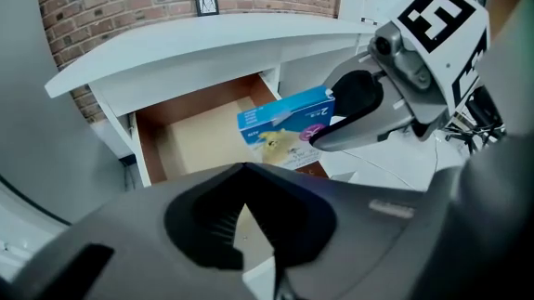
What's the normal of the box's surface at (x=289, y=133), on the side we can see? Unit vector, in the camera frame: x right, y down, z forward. x=0.24, y=0.84, z=-0.48
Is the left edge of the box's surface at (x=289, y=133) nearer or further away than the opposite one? nearer
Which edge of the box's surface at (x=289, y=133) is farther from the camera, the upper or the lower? lower
